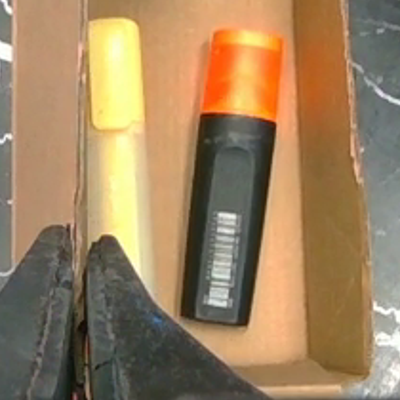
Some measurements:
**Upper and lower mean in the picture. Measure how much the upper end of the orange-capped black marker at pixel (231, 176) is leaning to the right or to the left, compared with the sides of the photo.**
right by 6 degrees

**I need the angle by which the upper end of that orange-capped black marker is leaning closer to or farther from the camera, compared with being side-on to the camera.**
farther by 6 degrees

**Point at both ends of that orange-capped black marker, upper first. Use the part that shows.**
(246, 31) and (216, 322)

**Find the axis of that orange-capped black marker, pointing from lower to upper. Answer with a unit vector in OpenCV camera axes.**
[0.11, -0.99, 0.07]

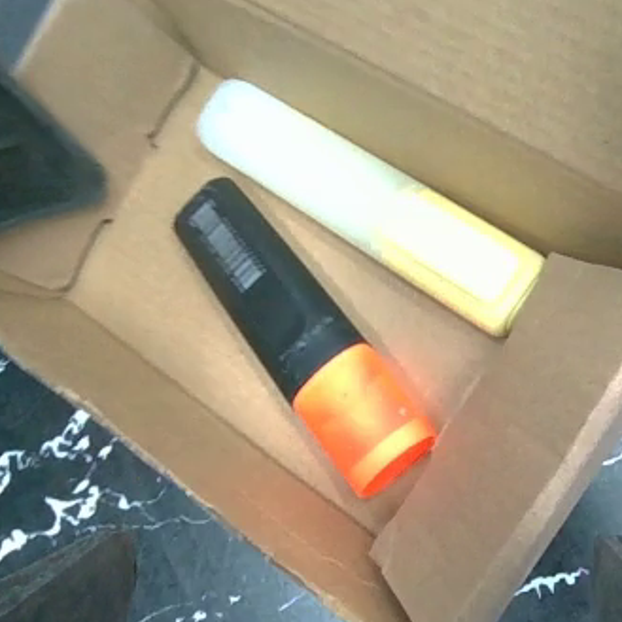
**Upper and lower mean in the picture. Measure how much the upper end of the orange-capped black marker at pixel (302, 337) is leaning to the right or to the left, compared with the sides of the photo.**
left by 36 degrees

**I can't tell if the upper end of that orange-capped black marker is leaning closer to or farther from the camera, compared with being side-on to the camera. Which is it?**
farther

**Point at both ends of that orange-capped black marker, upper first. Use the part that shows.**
(195, 191) and (402, 474)

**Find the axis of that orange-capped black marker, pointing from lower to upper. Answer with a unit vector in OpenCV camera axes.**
[-0.50, -0.66, 0.55]

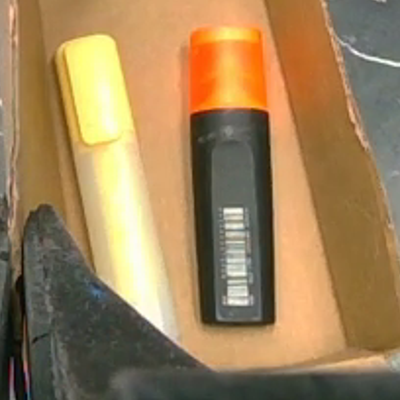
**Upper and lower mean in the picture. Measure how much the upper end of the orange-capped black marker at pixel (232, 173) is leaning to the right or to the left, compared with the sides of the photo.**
left by 5 degrees

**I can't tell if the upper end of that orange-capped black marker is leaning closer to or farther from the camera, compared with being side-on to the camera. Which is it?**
farther

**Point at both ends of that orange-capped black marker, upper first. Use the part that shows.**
(219, 27) and (245, 324)

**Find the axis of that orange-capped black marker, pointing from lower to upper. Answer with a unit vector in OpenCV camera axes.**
[-0.07, -0.99, 0.15]

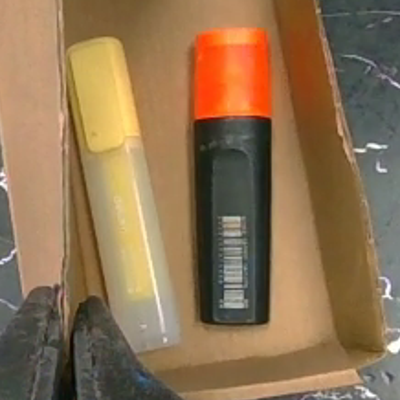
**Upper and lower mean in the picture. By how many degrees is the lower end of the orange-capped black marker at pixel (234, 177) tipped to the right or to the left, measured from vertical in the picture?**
left by 1 degree

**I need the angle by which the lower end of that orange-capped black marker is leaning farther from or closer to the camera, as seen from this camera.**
closer by 4 degrees

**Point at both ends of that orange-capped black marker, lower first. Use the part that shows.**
(231, 324) and (236, 29)

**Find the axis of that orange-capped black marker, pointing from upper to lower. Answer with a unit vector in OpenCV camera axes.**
[-0.02, 1.00, -0.05]

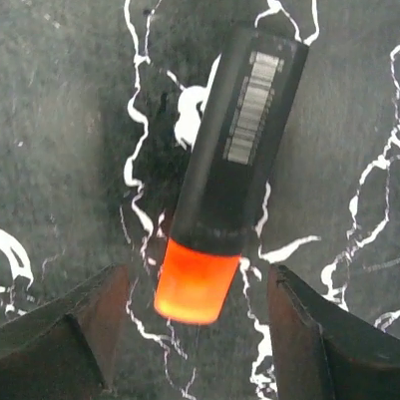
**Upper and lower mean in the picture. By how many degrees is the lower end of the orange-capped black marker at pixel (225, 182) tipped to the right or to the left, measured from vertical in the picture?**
left by 17 degrees

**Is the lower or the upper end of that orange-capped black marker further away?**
lower

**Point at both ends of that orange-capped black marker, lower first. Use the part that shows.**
(184, 323) and (270, 33)

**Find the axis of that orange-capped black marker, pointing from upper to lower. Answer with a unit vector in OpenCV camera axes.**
[-0.24, 0.89, 0.39]

